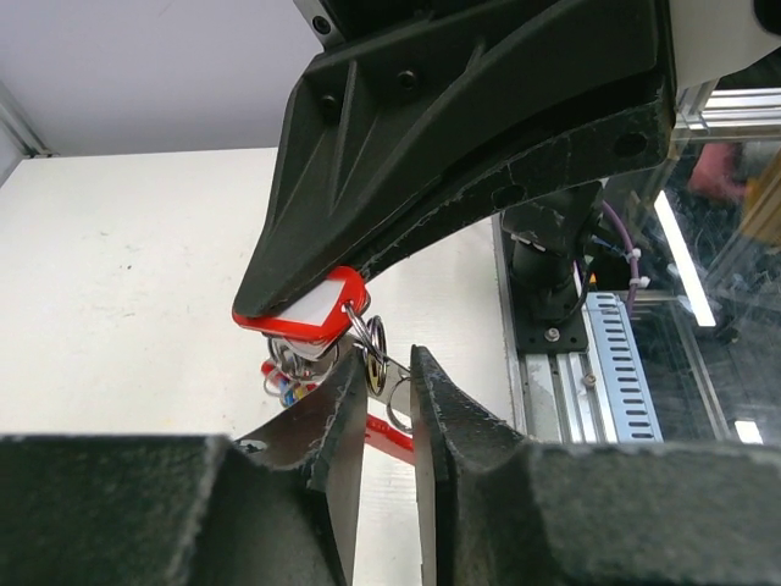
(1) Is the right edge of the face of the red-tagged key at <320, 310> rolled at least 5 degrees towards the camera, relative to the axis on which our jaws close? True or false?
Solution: true
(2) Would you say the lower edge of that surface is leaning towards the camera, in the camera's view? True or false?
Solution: true
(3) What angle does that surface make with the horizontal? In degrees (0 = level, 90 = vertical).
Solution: 18 degrees
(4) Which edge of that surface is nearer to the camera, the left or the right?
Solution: right
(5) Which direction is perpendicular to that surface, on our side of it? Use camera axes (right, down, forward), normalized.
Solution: [-0.38, -0.56, -0.74]
